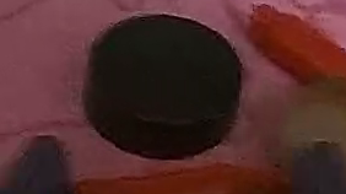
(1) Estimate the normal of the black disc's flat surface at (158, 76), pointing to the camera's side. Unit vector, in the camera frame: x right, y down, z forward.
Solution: (0.10, -0.68, -0.73)
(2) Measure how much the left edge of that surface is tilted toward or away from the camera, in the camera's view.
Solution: Toward the camera by 8°
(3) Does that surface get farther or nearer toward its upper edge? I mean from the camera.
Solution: Farther
